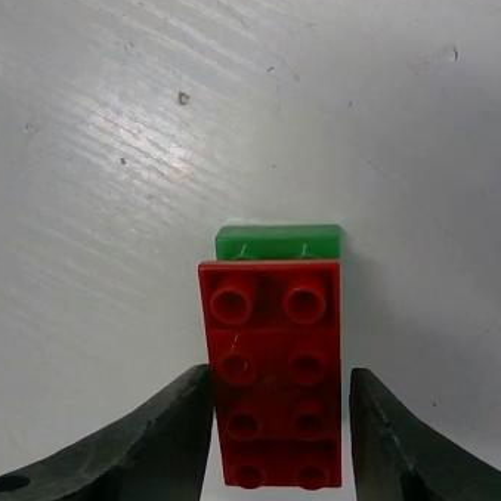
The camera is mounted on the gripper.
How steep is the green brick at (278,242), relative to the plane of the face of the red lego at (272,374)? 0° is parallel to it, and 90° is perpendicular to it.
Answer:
1°
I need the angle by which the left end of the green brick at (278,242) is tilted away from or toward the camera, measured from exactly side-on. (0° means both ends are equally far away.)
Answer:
away by 3°
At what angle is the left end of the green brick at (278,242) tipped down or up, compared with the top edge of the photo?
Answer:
down by 3°
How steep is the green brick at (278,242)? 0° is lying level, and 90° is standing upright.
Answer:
4°
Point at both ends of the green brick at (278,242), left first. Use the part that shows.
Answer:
(216,245) and (341,240)
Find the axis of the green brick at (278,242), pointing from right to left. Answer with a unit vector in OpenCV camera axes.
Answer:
(-0.99, 0.05, 0.11)
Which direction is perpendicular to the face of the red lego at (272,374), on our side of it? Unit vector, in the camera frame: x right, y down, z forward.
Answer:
(-0.11, 0.32, -0.94)
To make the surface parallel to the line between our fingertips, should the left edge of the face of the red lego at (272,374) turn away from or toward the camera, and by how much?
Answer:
turn it toward the camera by 1°
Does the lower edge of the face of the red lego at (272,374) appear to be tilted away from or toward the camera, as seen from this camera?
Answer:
away
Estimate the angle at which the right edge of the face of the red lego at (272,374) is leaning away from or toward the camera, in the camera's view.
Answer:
toward by 5°
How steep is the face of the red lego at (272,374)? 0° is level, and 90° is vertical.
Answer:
2°
